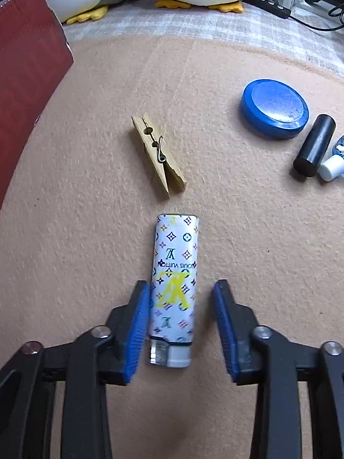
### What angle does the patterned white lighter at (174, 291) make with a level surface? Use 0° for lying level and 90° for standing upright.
1°.

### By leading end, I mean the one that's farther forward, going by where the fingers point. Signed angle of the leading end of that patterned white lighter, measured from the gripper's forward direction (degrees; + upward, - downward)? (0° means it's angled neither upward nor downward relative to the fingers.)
63

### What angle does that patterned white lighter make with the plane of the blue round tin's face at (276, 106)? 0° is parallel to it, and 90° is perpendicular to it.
1°.

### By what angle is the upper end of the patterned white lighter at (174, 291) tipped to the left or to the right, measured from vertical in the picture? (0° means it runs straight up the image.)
Right by 2°.

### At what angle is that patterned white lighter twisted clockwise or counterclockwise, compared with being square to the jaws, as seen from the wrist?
CW by 2°.

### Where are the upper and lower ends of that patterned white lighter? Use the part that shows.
(176, 214) and (172, 367)

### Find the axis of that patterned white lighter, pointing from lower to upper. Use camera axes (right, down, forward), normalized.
(0.04, -0.98, 0.19)

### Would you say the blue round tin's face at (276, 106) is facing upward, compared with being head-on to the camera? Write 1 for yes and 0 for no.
1

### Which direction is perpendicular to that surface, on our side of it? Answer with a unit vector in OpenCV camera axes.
(-0.06, -0.18, -0.98)

